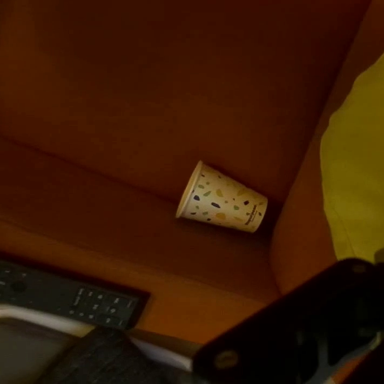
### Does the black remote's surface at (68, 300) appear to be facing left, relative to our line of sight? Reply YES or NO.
YES

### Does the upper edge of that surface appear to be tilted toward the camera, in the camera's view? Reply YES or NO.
YES

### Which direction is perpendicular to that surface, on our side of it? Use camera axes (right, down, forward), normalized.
[-0.07, 0.30, -0.95]

